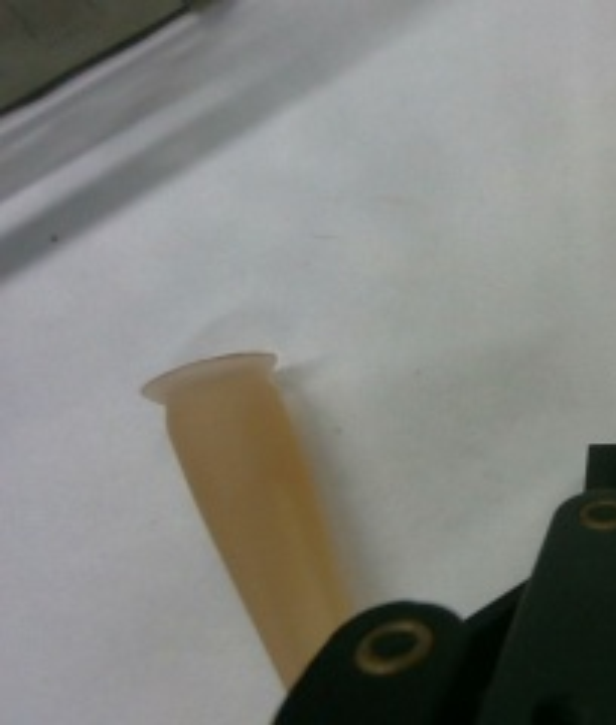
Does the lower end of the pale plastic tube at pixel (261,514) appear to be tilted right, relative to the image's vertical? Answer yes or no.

yes

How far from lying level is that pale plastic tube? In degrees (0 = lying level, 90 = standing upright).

6 deg

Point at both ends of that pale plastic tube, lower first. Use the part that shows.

(325,666) and (197,362)

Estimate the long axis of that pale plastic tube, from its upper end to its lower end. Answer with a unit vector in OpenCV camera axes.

x=0.34, y=0.93, z=-0.13

